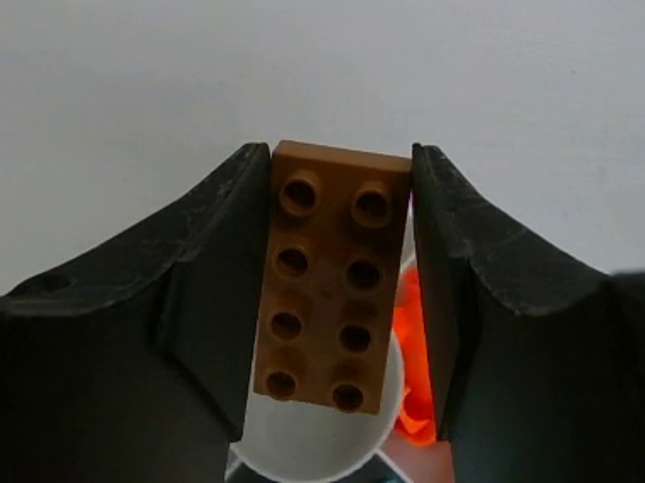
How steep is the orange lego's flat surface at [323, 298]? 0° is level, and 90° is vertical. 41 degrees.
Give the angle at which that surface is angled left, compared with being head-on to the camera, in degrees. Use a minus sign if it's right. 7
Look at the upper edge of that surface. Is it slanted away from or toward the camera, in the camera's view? Toward.
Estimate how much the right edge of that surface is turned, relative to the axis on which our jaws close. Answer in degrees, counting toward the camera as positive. 3
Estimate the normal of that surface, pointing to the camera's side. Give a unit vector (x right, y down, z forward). [-0.11, 0.39, -0.91]
